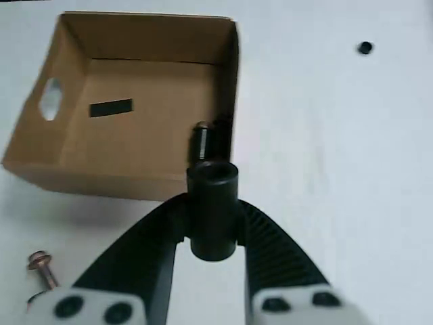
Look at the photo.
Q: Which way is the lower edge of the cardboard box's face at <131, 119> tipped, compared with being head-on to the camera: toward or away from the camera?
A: toward the camera
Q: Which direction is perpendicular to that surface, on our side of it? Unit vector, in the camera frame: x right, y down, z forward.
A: x=-0.06, y=-0.42, z=-0.91
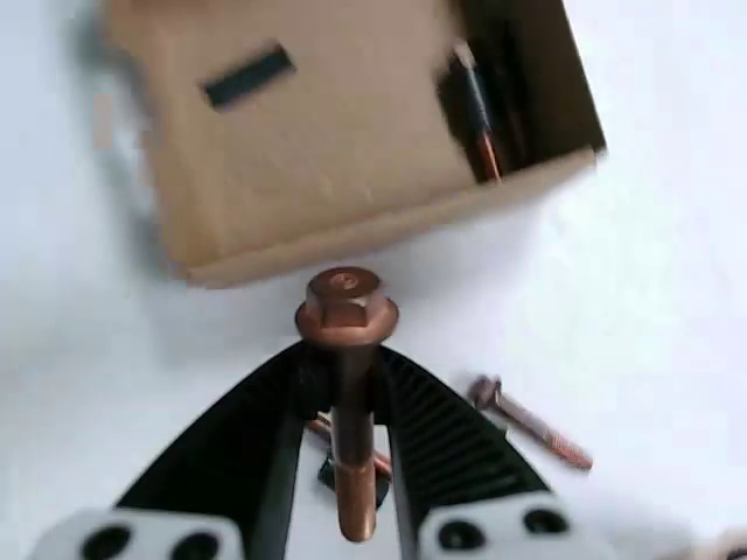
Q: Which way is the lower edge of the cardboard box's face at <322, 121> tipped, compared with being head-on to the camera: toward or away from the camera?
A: toward the camera
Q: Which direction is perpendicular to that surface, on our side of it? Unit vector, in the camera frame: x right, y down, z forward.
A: x=0.05, y=-0.13, z=-0.99
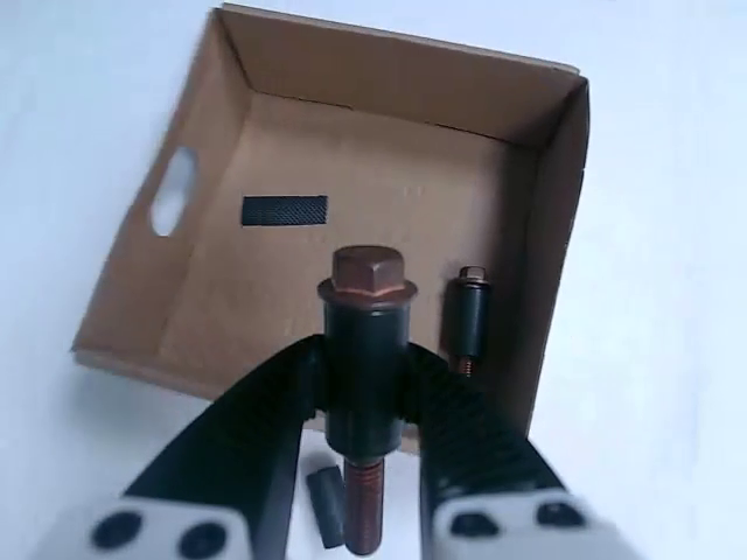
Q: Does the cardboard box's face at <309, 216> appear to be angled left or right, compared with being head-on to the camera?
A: left
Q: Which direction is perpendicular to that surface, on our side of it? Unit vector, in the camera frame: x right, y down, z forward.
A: x=-0.09, y=-0.28, z=-0.96
